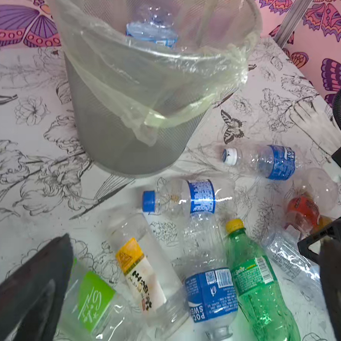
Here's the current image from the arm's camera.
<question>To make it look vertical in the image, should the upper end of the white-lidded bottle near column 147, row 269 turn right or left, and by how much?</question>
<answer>turn it right by 27 degrees</answer>
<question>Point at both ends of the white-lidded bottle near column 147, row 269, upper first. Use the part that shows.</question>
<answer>column 120, row 218 and column 177, row 328</answer>
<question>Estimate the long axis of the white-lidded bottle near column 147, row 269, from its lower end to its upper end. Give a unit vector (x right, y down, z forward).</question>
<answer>[-0.55, -0.80, 0.24]</answer>
